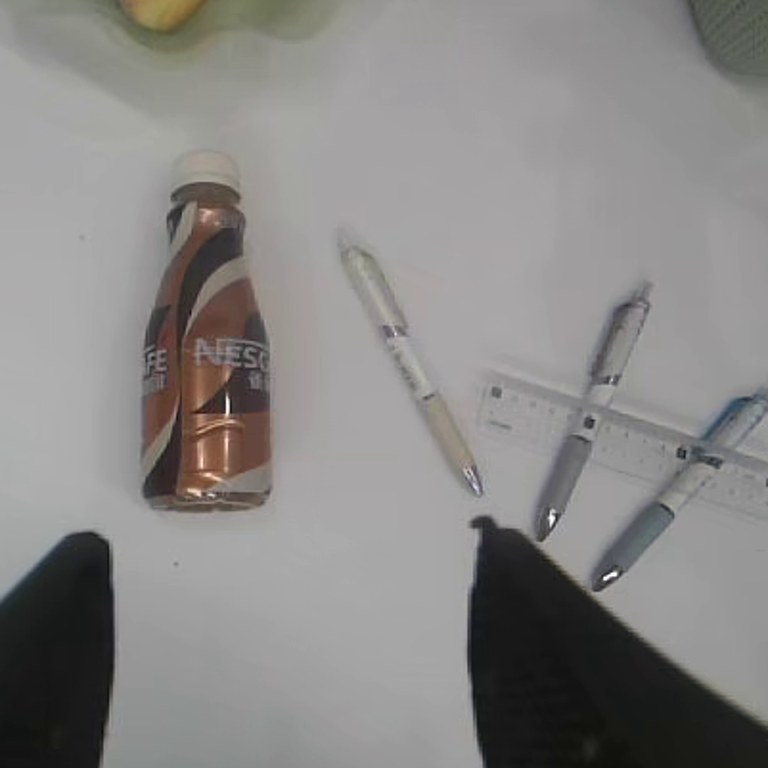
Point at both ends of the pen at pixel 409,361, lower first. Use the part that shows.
478,496 and 342,228

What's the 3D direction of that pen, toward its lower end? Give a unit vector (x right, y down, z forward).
(0.45, 0.89, -0.04)

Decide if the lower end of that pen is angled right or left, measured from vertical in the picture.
right

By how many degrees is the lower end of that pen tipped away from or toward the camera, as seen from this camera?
3° toward the camera

